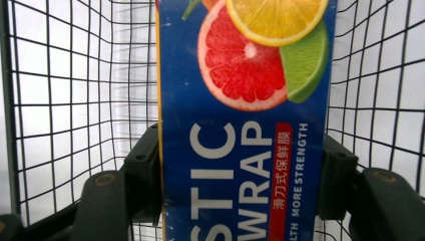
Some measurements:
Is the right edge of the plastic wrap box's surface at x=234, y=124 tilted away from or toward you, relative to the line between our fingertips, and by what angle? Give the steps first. Normal (right, down, forward): x=-0.04, y=0.20, z=-0.98
Line between the fingertips: x=1.00, y=0.01, z=0.01
Result: 2° toward
